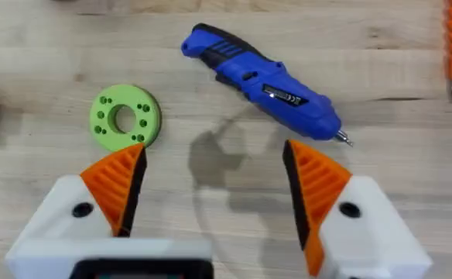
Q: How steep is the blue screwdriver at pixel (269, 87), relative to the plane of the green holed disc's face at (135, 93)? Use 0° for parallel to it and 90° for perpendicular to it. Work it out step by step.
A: Ends: left (190, 30); right (351, 146)
Axis, right to left (right, down, forward): [-0.79, -0.61, 0.07]
Other normal: [-0.07, 0.03, -1.00]
Result: 2 degrees.
